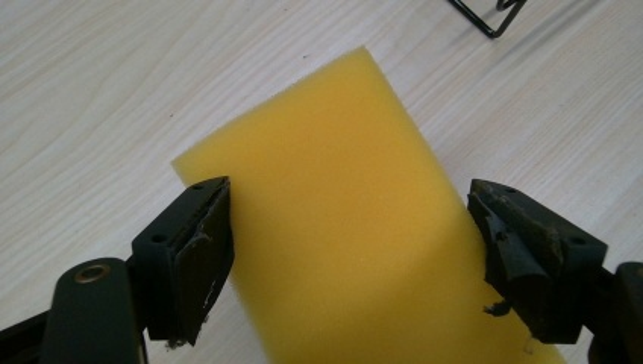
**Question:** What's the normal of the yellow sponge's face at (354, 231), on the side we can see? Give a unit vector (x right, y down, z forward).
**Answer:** (-0.05, -0.25, -0.97)

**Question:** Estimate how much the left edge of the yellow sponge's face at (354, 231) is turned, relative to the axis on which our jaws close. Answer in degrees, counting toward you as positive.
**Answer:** -3

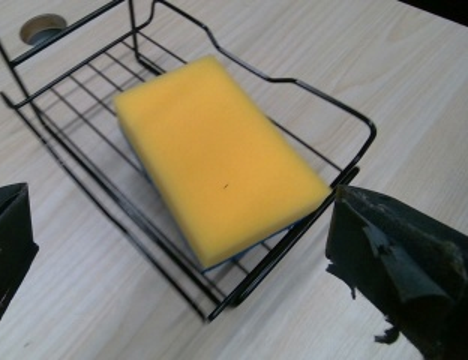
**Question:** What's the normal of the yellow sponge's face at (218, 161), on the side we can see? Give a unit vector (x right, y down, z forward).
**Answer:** (0.14, -0.48, -0.87)

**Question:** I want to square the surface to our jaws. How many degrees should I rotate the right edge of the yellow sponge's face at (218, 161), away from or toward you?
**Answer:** turn it 4° away from me

